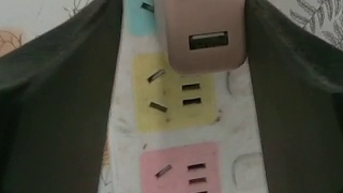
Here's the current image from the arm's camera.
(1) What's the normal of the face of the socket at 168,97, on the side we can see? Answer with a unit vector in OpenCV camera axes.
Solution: (0.12, 0.38, -0.92)
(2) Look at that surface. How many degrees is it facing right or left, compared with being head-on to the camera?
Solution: 7° right
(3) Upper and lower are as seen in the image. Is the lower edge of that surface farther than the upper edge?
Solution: yep
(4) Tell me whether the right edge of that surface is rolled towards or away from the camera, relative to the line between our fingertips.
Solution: away from the camera
